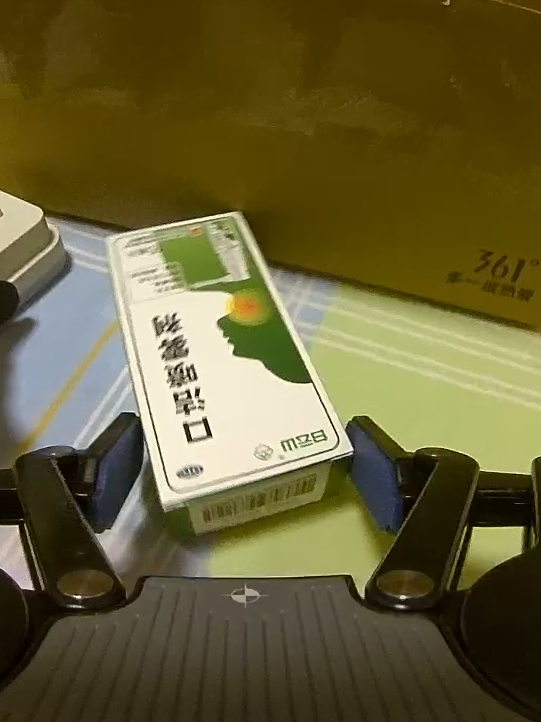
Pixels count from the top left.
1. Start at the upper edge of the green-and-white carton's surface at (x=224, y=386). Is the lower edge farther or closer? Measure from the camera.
closer
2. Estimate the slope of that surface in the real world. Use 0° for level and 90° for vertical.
3°
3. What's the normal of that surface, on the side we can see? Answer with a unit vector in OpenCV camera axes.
(0.03, -0.60, -0.80)
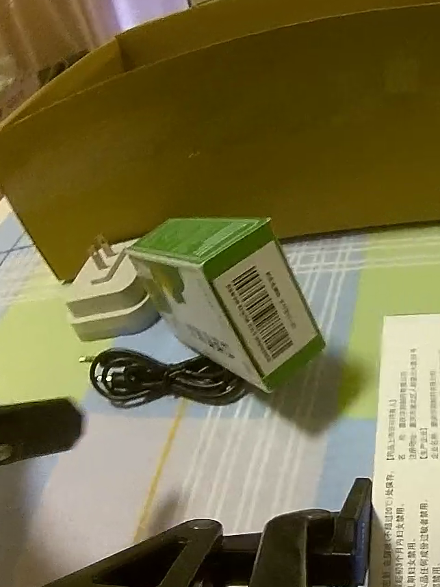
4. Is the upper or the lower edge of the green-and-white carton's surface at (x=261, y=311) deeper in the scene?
lower
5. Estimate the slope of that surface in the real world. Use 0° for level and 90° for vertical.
69°
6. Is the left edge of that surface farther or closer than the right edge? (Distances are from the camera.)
closer
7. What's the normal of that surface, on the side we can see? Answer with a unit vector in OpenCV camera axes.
(0.34, 0.10, -0.94)
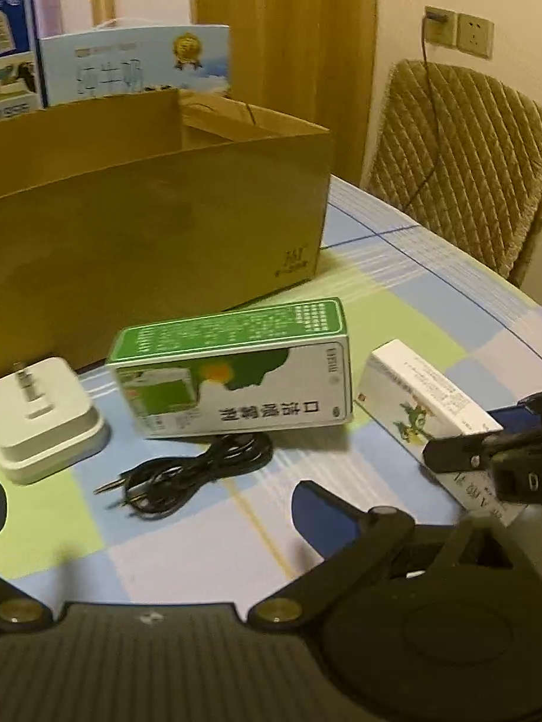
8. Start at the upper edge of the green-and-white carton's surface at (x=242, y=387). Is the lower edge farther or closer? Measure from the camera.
farther
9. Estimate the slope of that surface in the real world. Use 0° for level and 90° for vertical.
85°
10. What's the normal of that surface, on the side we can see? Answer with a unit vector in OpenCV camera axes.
(0.00, 0.62, -0.79)
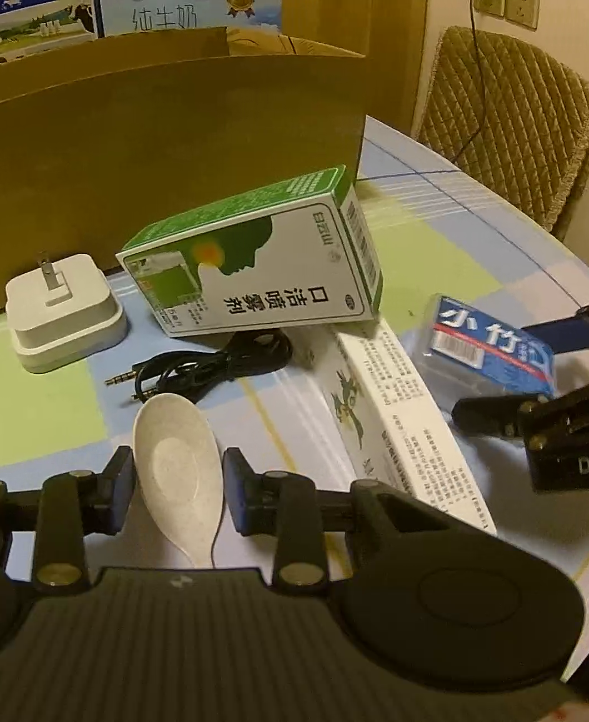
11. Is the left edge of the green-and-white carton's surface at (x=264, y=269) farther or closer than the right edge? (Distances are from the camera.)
farther
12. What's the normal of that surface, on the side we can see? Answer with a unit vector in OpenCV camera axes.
(-0.31, 0.67, -0.67)
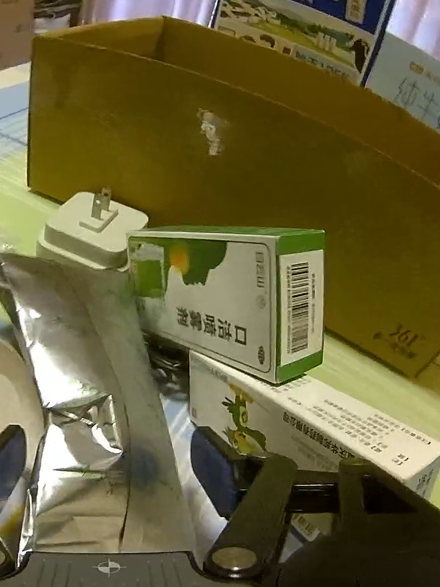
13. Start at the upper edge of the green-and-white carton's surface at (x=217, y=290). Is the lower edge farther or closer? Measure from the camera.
farther
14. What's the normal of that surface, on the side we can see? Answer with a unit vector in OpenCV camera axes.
(-0.76, 0.14, -0.63)
